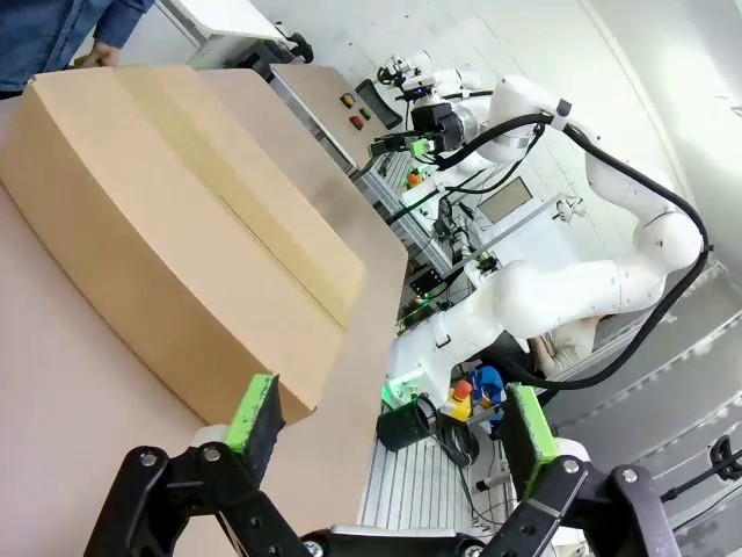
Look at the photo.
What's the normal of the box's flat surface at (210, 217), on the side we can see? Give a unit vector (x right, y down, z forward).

[0.75, -0.52, -0.41]

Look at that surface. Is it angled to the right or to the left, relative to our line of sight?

Right

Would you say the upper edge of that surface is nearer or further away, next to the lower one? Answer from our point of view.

Further away

